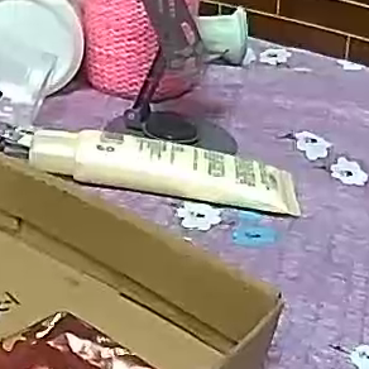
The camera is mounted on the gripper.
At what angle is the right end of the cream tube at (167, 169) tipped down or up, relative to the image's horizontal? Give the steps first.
Ends: right (304, 198); left (28, 148)
Result: 10° down
